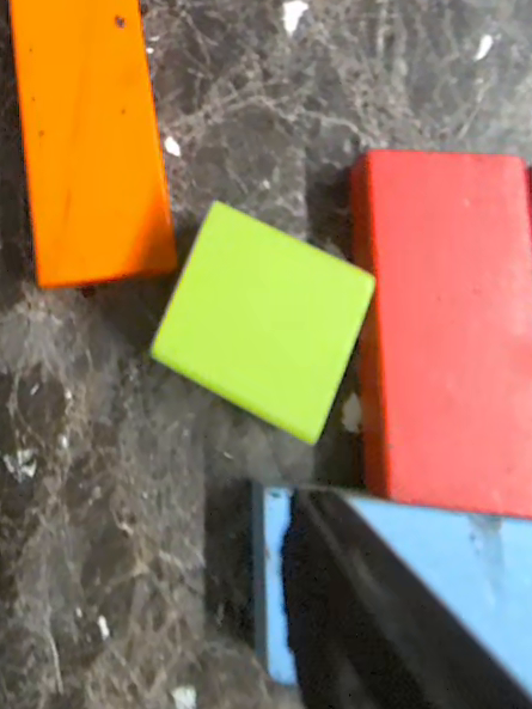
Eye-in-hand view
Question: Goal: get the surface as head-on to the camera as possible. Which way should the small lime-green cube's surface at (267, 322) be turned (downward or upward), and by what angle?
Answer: Turn it 3 degrees down

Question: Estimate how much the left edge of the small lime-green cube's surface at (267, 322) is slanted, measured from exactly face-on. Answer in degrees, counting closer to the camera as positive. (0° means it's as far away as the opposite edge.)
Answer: 9

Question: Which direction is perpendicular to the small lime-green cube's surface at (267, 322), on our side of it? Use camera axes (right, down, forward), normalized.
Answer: (0.16, -0.02, -0.99)

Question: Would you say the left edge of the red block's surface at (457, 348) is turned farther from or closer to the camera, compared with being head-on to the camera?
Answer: Closer

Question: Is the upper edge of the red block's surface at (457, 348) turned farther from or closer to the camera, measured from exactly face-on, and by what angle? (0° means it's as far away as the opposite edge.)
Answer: 3 degrees farther

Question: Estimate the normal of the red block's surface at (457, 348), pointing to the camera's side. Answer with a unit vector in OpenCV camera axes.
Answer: (0.16, -0.02, -0.99)

